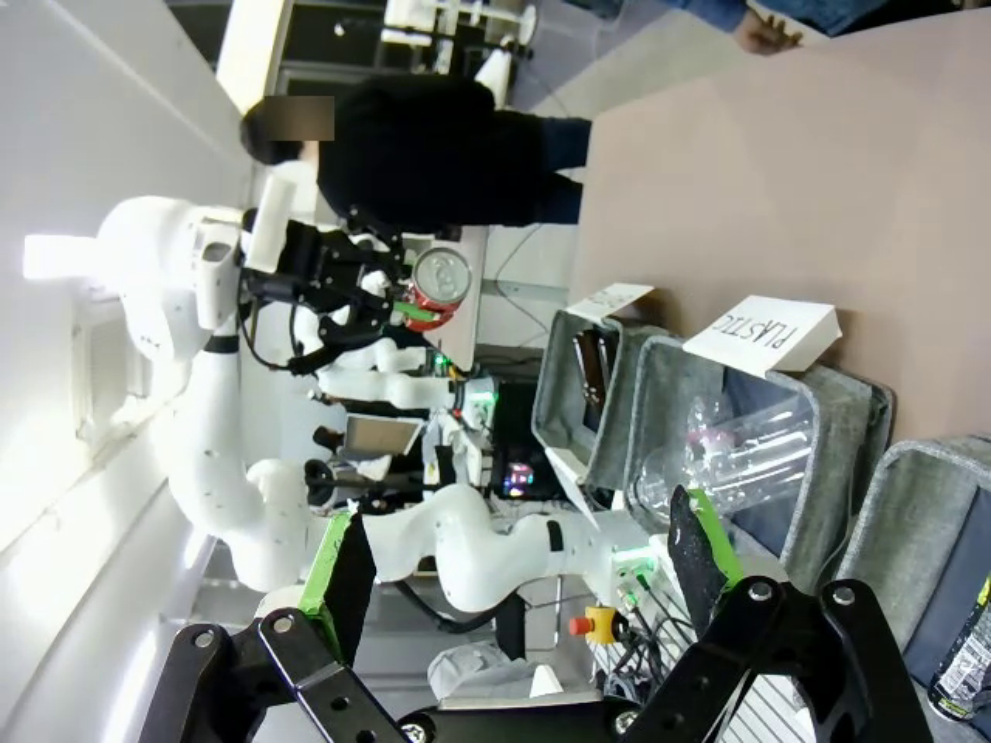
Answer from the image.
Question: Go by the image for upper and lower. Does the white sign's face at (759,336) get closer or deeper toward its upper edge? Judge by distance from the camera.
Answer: Deeper.

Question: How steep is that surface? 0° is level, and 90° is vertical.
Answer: 50°.

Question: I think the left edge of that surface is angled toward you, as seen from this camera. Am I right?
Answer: No.

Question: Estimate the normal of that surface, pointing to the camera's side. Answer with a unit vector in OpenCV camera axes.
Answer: x=-0.54, y=-0.79, z=-0.30

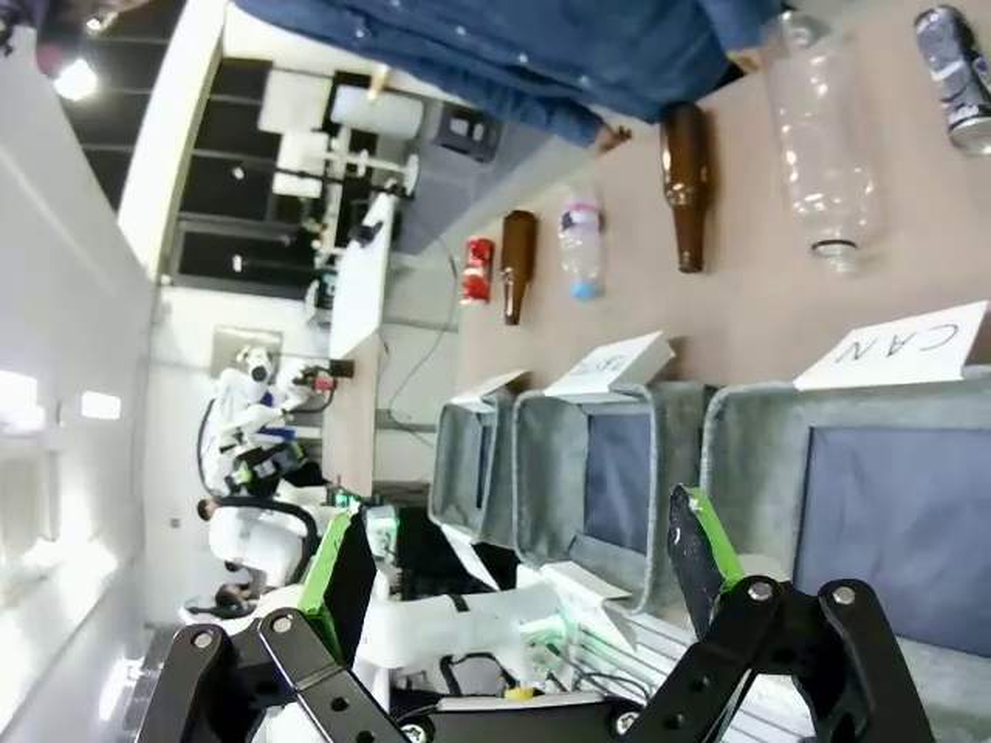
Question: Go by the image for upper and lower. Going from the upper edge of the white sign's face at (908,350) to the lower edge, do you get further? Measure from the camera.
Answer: No.

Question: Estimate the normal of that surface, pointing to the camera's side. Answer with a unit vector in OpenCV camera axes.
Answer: x=-0.46, y=-0.88, z=-0.08

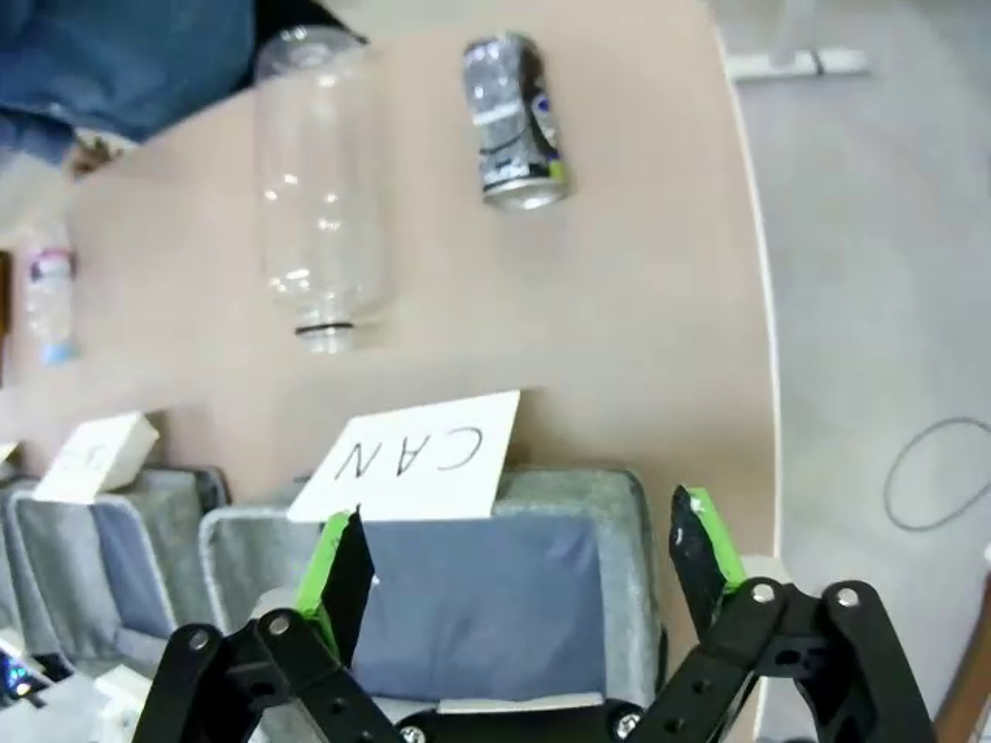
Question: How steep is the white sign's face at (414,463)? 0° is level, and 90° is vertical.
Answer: 62°.

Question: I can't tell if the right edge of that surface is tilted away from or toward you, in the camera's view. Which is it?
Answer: Toward.

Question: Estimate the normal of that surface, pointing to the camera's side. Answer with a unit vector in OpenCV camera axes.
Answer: x=-0.31, y=-0.85, z=-0.43

